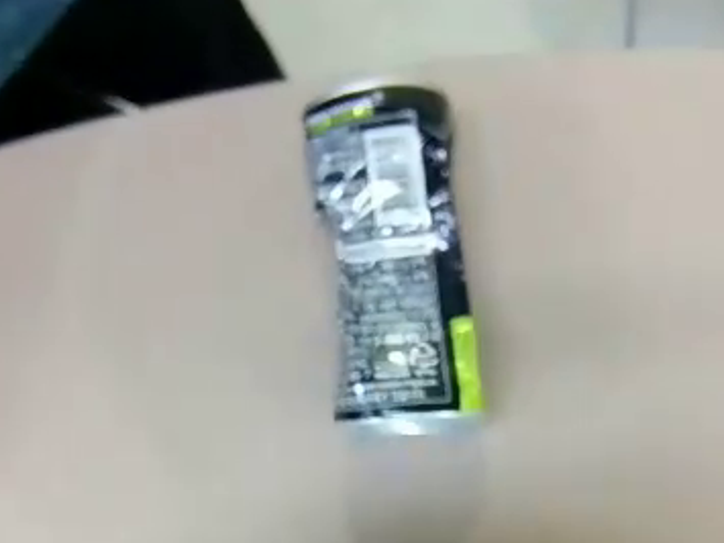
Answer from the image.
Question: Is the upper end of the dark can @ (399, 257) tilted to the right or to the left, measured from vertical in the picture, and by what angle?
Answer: 6 deg left

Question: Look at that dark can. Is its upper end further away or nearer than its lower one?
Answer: further away

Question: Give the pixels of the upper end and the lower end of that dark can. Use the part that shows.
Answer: (378, 82) and (416, 433)

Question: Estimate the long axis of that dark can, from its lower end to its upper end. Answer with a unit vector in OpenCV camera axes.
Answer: x=-0.09, y=-0.98, z=0.20

